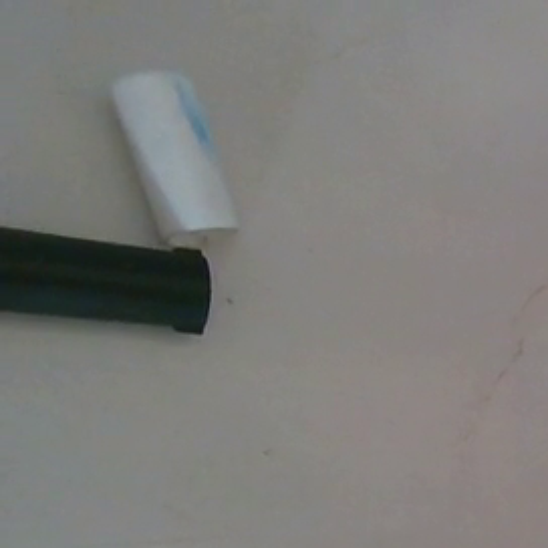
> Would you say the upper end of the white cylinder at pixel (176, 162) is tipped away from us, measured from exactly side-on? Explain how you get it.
Ends: upper (142, 71); lower (206, 244)
Axis, lower to upper (right, down, forward): [-0.28, -0.95, 0.16]
Result: Yes.
